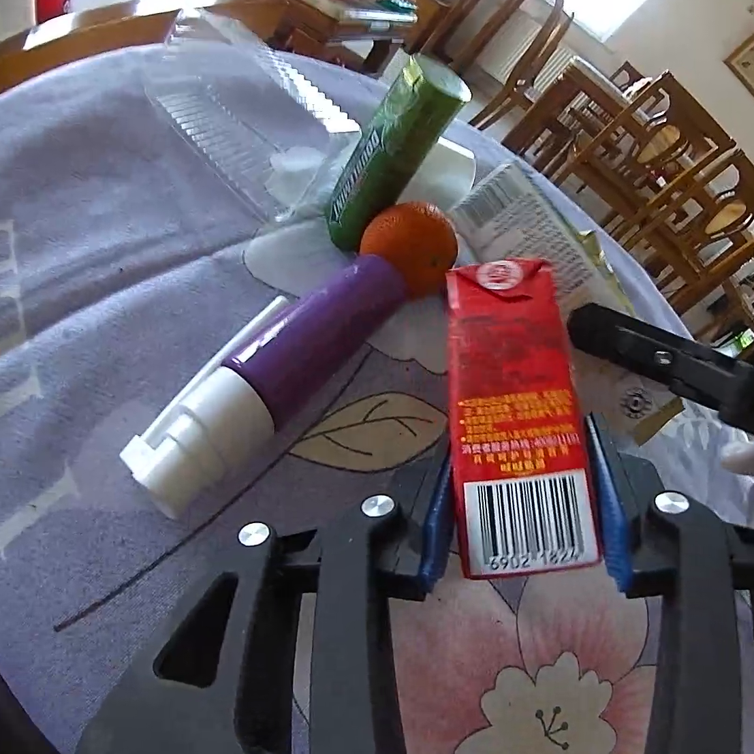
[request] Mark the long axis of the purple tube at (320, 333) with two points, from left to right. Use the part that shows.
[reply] (249, 400) and (396, 268)
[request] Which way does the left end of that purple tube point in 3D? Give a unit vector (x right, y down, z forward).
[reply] (-0.53, 0.61, -0.59)
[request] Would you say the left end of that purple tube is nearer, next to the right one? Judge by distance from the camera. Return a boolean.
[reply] True
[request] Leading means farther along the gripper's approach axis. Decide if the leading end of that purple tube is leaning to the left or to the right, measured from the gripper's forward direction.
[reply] To the right
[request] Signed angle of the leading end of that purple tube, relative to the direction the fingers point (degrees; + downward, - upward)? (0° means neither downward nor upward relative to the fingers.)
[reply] -18
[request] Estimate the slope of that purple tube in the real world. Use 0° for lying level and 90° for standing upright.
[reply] 0°
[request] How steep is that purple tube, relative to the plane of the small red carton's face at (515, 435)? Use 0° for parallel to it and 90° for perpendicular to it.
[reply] 25°
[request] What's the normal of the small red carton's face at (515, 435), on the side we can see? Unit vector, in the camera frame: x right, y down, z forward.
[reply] (-0.30, -0.41, -0.86)
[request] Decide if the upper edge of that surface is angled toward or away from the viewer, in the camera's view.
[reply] Away from the viewer
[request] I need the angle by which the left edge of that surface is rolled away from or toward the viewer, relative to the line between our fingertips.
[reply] 0°
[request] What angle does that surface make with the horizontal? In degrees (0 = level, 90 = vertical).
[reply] 39°
